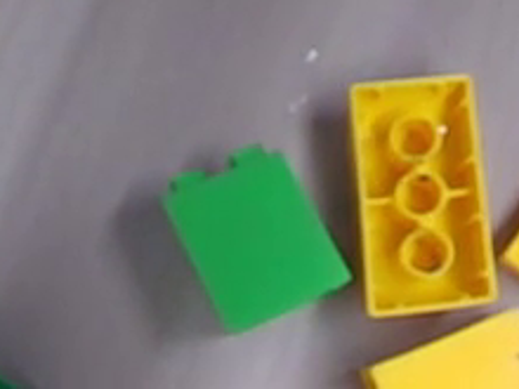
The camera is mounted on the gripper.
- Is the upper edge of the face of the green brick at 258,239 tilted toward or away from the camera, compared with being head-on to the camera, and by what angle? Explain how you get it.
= Normal (right, down, forward): x=-0.03, y=-0.15, z=-0.99
Result: 6° away
